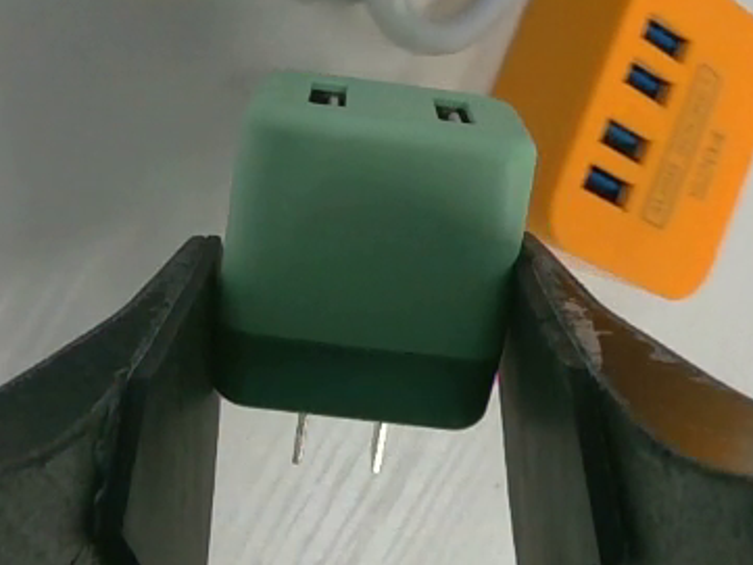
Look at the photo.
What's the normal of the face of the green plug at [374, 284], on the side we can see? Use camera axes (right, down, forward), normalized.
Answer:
x=0.02, y=0.46, z=-0.89
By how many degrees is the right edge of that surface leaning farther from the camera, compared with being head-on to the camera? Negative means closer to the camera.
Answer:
1
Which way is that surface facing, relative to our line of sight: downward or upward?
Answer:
down
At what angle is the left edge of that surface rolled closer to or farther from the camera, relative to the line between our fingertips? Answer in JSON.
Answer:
{"direction": "closer", "degrees": 1}
